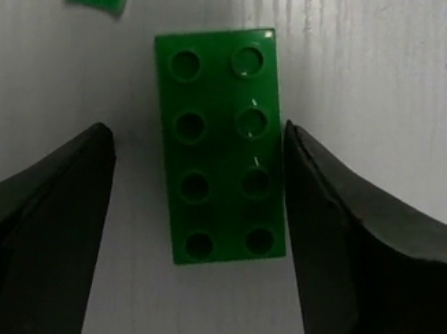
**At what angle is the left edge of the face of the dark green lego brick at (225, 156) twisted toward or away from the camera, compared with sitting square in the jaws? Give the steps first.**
Normal (right, down, forward): [-0.01, 0.27, -0.96]
Line between the fingertips: [1.00, 0.01, 0.01]
Result: 1° away from the camera

